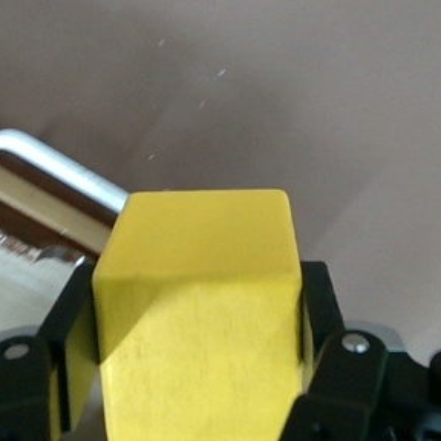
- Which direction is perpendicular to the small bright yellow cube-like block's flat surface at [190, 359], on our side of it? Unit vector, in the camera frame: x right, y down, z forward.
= x=-0.04, y=0.40, z=-0.92
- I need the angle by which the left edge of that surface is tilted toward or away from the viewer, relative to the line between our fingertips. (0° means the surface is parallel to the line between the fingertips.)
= Away by 1°
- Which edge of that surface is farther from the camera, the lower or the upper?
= Lower
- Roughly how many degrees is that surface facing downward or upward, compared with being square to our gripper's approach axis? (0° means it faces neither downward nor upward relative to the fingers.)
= Down by 3°
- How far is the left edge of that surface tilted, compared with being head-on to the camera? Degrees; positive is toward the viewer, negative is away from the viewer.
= -6
